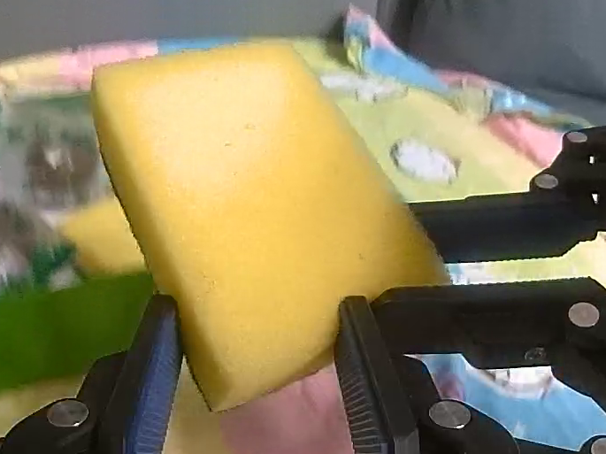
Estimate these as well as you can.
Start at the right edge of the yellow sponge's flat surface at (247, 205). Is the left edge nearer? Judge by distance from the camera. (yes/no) yes
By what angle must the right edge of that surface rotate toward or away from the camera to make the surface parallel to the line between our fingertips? turn it 14 deg toward the camera
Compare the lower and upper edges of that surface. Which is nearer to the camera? the lower edge
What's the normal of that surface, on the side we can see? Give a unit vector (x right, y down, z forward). [0.31, -0.51, -0.80]
